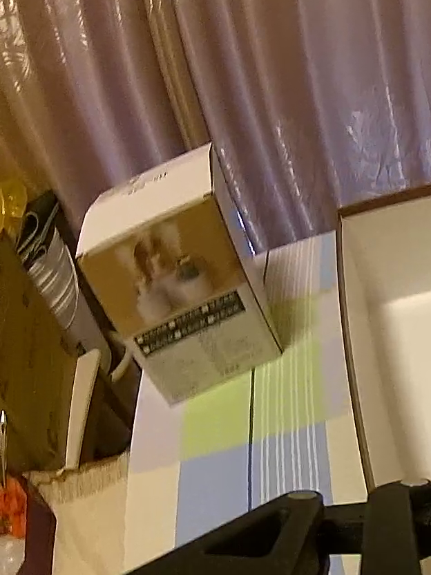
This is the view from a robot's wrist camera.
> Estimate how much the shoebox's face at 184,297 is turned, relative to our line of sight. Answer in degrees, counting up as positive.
-32
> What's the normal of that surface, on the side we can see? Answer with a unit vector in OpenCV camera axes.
[0.07, 0.52, -0.85]
